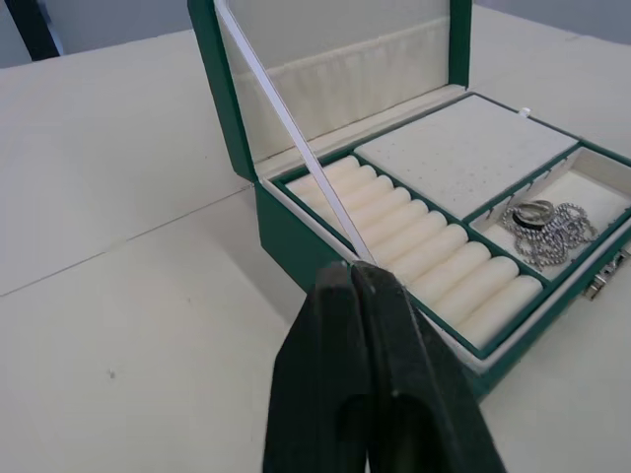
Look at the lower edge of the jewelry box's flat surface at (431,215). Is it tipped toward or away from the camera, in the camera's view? toward
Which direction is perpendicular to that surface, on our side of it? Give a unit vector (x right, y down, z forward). x=0.02, y=-0.69, z=-0.73
